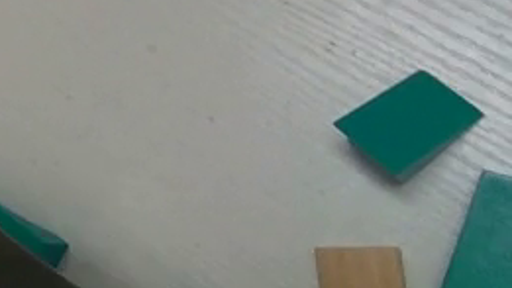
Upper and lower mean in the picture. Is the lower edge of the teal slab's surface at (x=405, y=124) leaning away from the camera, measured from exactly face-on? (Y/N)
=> N
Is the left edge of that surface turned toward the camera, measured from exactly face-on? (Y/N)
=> Y
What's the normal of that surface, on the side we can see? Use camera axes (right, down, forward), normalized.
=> x=0.32, y=-0.57, z=-0.75
